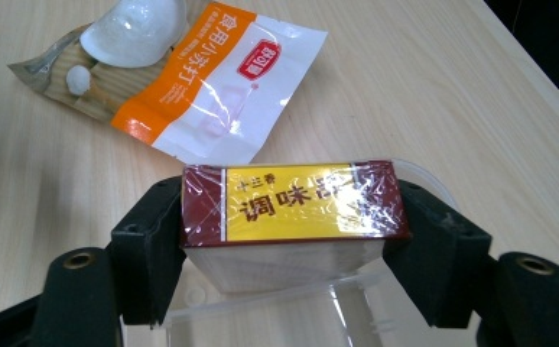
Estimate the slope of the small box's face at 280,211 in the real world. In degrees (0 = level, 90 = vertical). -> 3°
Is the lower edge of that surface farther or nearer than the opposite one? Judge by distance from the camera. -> nearer
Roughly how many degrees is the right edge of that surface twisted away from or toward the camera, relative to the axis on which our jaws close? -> 1° away from the camera
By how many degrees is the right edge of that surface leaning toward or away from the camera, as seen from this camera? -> 6° away from the camera
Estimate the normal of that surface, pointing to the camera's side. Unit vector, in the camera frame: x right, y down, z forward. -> [0.10, -0.43, -0.90]
